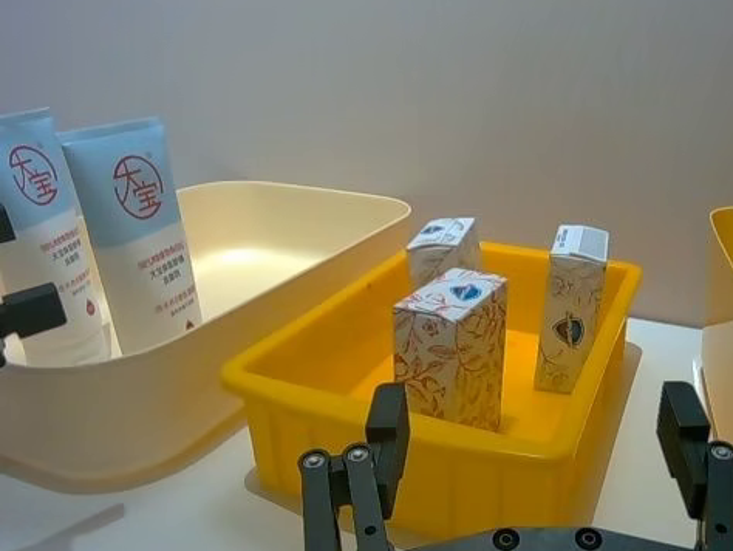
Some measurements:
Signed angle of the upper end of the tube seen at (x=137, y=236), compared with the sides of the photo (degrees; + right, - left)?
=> -13
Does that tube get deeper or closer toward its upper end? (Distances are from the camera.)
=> closer
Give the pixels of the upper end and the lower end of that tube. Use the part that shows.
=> (x=110, y=121) and (x=162, y=345)
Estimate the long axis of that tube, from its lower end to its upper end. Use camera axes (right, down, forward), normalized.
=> [-0.06, -0.91, -0.41]
